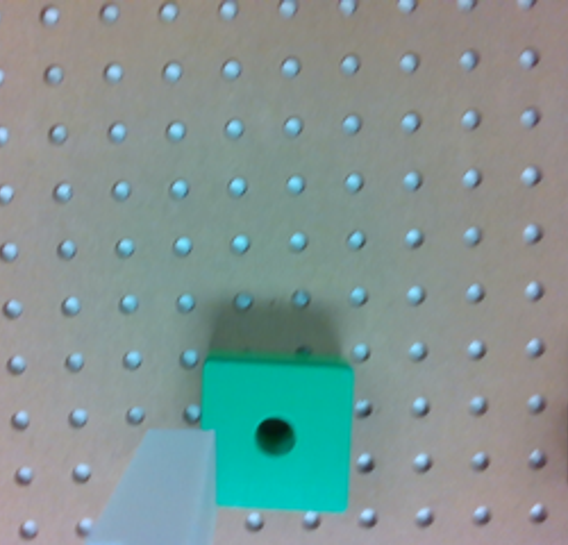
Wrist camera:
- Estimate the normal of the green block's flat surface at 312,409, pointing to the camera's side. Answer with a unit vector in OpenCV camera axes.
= (0.04, 0.09, -1.00)
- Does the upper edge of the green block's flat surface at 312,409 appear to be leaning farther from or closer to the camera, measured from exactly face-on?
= closer to the camera
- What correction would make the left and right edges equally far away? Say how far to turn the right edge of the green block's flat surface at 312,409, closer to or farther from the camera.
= turn it closer to the camera by 5°
